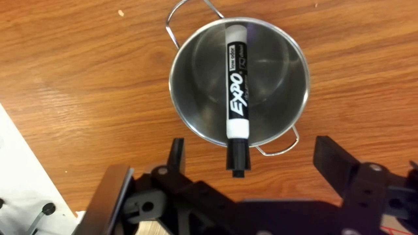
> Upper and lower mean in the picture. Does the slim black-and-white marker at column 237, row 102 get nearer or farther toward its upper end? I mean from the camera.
Farther
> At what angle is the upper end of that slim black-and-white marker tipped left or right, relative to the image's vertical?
Left by 1 degree
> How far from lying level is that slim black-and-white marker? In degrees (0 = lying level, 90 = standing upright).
39 degrees
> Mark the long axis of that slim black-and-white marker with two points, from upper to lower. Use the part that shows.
column 236, row 24 and column 238, row 177
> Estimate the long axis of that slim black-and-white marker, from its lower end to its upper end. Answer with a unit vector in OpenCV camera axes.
(0.01, -0.98, 0.19)
